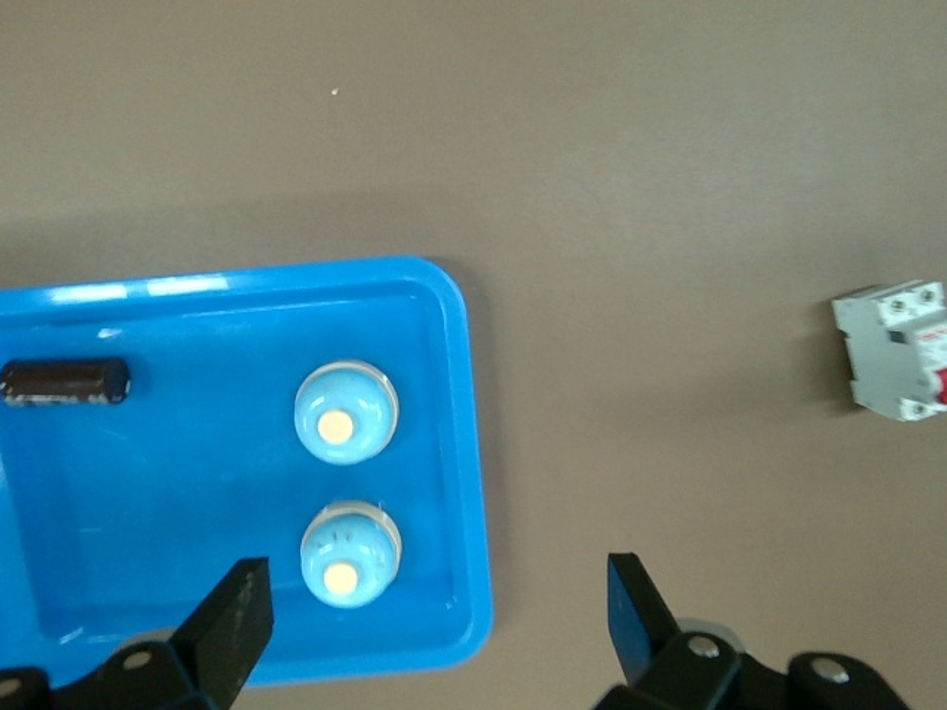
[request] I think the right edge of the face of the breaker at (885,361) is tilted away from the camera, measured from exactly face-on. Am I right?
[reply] no
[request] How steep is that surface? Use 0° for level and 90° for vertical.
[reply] 90 degrees
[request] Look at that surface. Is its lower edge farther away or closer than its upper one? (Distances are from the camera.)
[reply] farther away
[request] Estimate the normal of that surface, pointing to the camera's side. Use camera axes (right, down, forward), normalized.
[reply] [-0.95, 0.31, 0.03]
